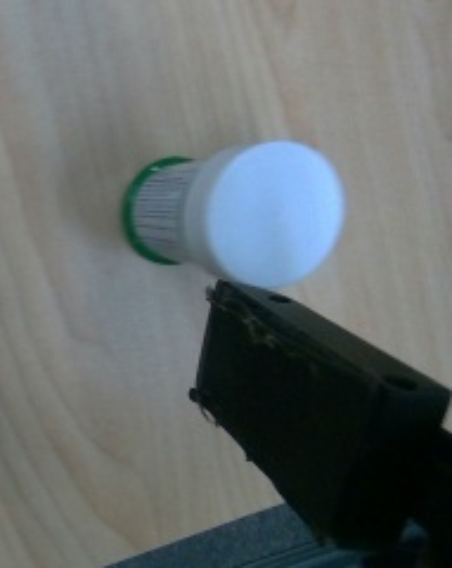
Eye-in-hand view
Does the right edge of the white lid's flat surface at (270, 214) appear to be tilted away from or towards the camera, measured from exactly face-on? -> Away from the camera.
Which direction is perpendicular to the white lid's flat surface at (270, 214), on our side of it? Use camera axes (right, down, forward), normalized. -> (0.57, 0.11, -0.81)
